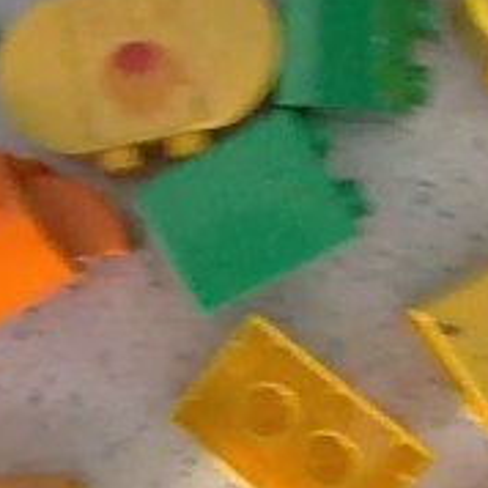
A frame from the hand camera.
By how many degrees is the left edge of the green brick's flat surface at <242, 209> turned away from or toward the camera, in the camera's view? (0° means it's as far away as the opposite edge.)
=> 1 degree toward
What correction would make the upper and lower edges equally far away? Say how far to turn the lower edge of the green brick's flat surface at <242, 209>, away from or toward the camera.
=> Turn it 2 degrees away from the camera
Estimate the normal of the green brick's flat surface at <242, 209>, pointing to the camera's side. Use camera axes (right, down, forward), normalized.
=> [0.01, -0.01, -1.00]
